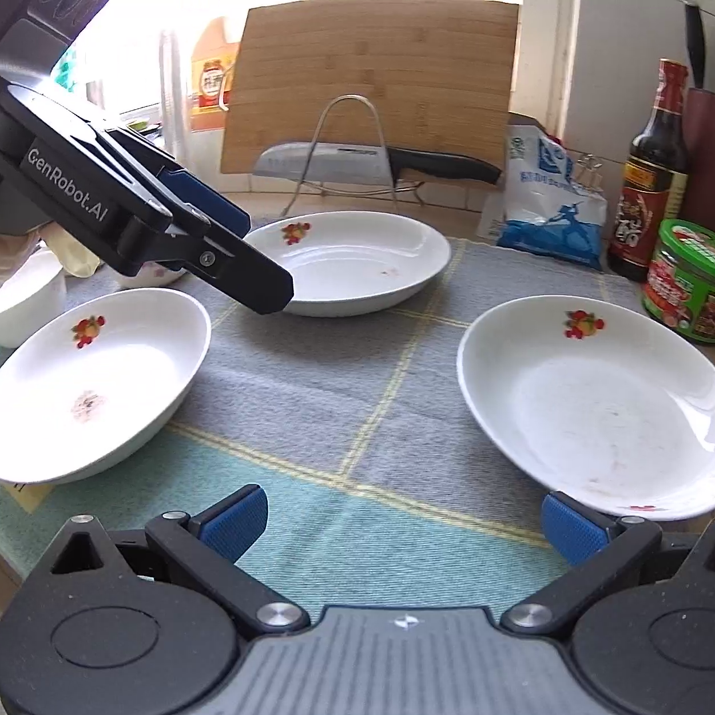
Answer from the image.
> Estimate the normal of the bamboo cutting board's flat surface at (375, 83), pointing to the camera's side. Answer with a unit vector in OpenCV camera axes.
(-0.28, 0.30, -0.91)
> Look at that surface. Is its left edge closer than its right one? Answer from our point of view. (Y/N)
N
